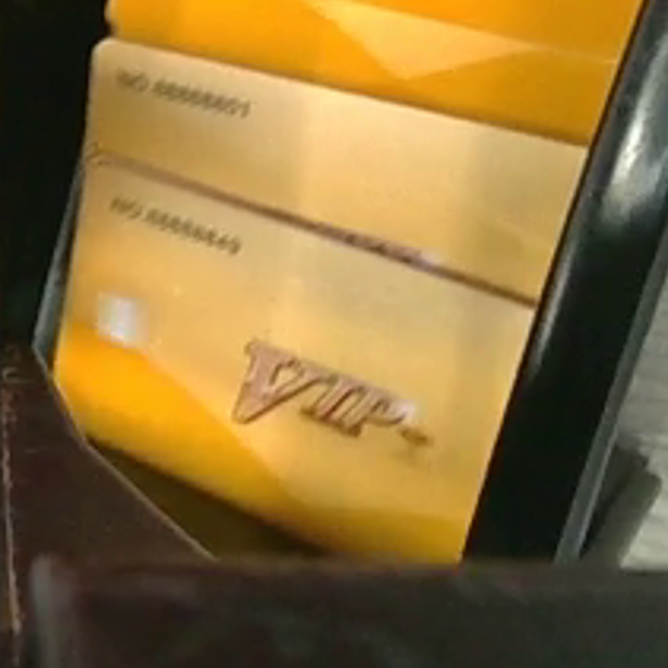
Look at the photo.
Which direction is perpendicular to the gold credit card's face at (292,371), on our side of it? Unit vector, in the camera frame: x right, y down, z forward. (-0.35, 0.31, -0.89)
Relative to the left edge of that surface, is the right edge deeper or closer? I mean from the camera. closer
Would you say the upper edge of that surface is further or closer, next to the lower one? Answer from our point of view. closer
